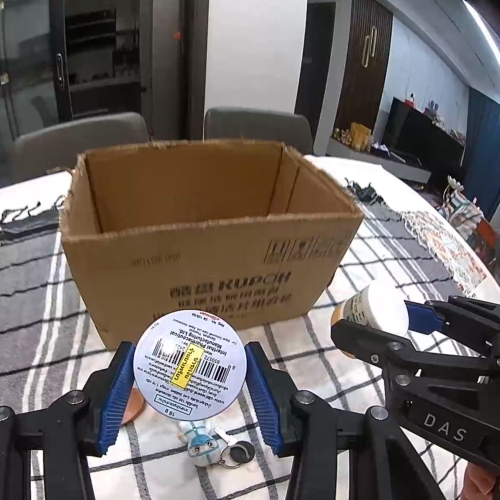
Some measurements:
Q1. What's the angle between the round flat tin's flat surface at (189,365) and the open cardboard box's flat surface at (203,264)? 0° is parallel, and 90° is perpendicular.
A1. 71°.

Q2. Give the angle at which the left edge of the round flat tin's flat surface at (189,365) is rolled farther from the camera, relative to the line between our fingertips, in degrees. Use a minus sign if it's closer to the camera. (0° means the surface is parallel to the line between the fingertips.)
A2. 2

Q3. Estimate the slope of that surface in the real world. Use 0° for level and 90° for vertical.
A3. 21°.

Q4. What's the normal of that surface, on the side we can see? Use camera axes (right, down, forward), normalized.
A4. x=0.19, y=-0.45, z=-0.87

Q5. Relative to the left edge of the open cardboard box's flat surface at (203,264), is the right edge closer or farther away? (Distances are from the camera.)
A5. Farther away.

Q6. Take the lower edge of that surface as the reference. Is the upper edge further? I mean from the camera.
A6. No.

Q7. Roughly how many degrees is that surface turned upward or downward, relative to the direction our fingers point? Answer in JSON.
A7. {"direction": "down", "degrees": 35}

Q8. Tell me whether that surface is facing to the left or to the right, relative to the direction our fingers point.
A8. Right.

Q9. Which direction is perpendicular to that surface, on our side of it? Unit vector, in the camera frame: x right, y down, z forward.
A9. x=0.35, y=0.68, z=-0.64

